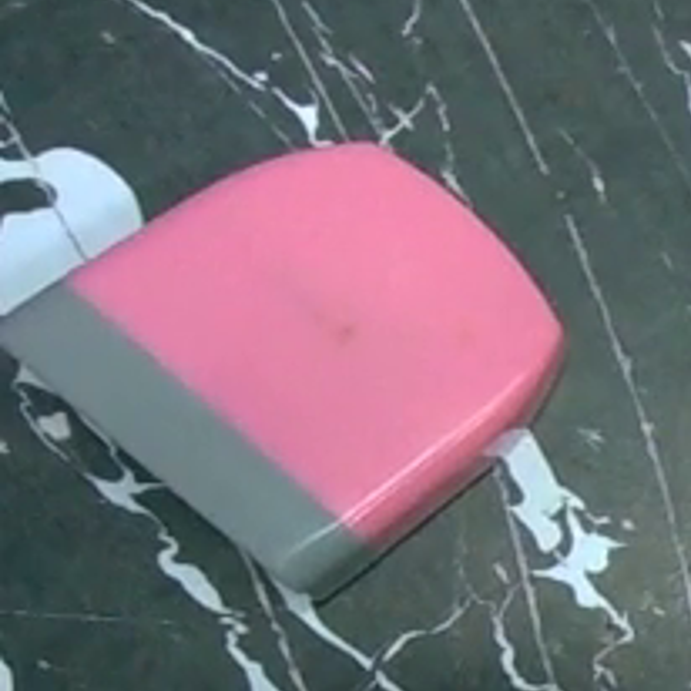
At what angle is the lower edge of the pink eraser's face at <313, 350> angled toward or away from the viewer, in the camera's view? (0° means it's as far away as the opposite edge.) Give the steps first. Normal (right, down, forward): (-0.03, -0.21, -0.98)
Result: Toward by 12 degrees.
